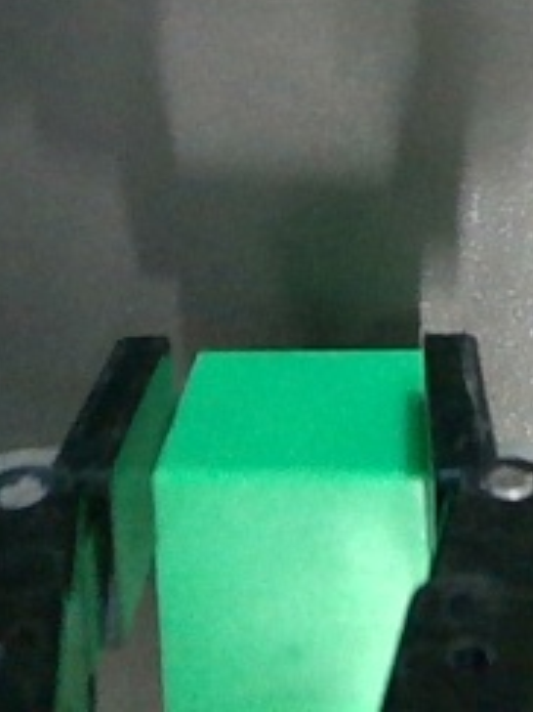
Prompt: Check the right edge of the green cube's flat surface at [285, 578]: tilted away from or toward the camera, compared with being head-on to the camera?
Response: Toward.

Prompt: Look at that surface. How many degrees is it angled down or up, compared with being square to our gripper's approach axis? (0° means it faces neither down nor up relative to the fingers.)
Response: 2° down.

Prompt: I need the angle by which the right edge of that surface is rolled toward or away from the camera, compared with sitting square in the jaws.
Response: 3° toward.

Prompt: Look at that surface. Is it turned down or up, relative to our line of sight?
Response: Down.

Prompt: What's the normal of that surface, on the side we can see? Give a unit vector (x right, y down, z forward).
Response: (-0.14, 0.40, -0.90)

